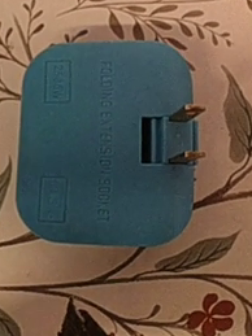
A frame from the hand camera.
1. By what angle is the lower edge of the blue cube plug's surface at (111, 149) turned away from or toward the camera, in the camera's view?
7° toward
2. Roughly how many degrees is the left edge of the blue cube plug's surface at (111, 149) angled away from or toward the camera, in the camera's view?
2° away
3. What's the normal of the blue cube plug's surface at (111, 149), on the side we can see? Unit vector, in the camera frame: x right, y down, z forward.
x=-0.01, y=-0.09, z=-1.00
